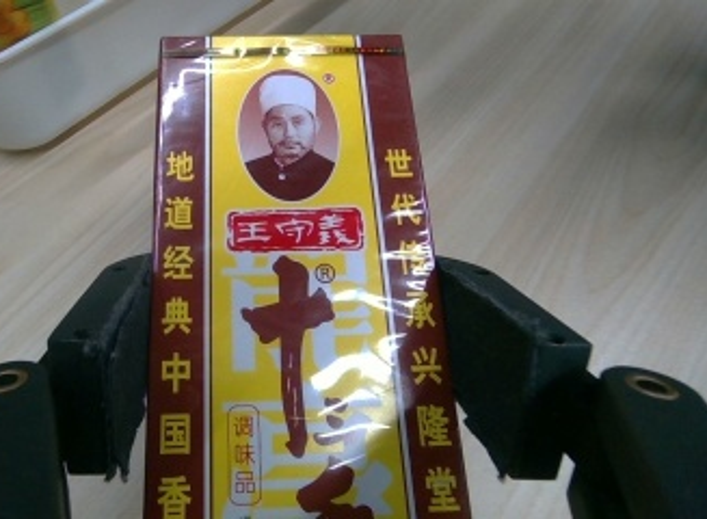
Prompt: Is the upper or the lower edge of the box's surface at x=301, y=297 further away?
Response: Upper

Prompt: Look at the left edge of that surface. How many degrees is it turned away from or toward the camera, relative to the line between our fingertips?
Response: 2 deg toward

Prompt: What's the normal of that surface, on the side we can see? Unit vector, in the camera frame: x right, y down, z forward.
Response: x=0.23, y=-0.29, z=-0.93

